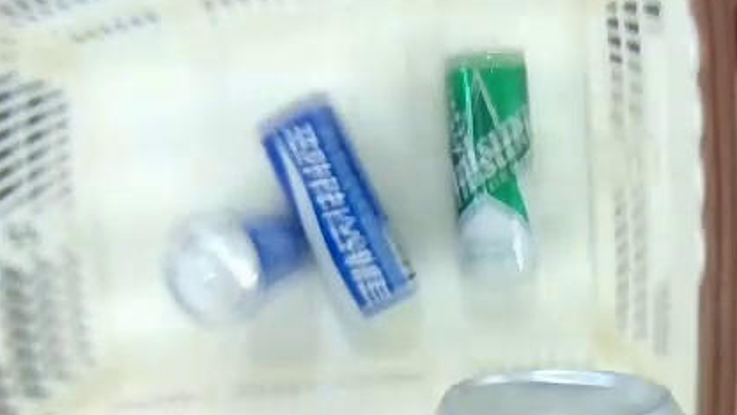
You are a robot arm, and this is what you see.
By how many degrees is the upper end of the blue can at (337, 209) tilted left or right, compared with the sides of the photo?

Left by 25°

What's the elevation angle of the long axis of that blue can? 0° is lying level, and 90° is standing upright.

4°

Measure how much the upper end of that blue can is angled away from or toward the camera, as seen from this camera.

Away by 7°

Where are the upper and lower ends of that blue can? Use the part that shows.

(291, 106) and (386, 310)

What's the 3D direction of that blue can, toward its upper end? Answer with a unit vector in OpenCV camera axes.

(-0.43, -0.90, 0.10)

